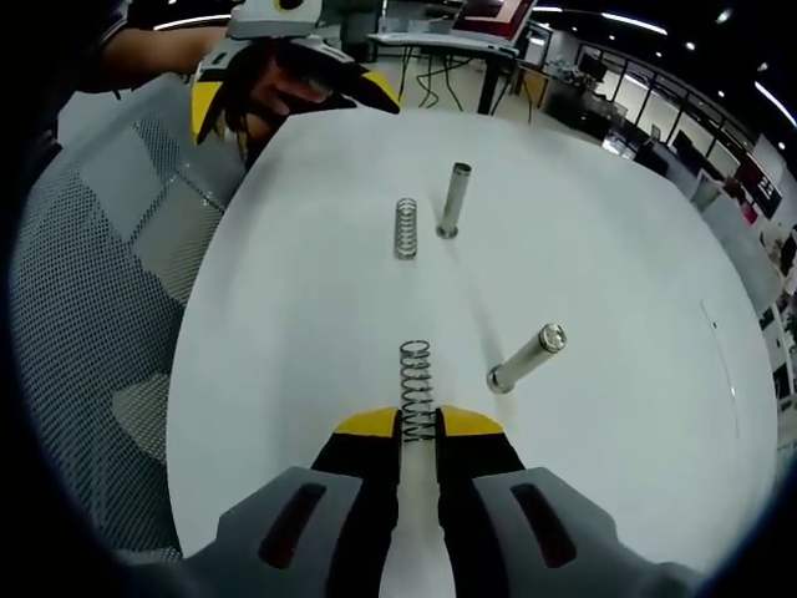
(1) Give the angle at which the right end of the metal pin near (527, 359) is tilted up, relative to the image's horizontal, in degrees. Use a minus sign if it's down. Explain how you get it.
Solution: Ends: right (563, 329); left (489, 387)
Result: 38
